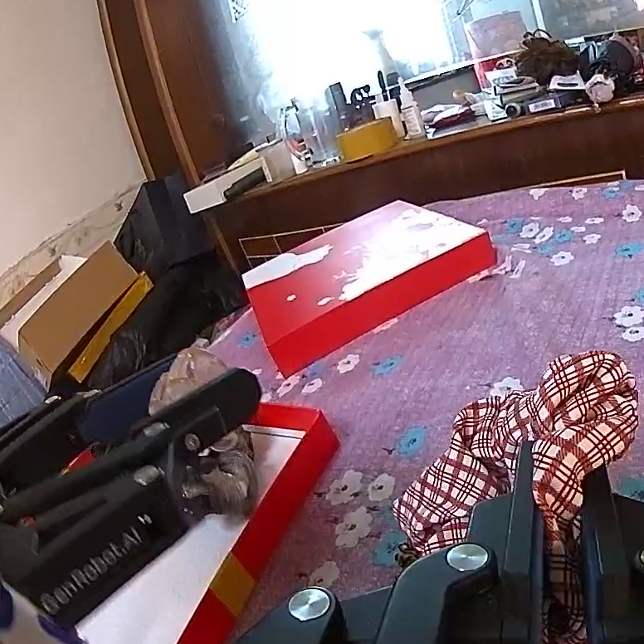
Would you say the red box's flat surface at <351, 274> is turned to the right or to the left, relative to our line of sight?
to the left
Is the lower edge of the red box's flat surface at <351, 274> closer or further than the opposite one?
closer
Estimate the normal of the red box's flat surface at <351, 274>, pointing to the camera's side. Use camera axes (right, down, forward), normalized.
x=-0.40, y=-0.82, z=-0.42
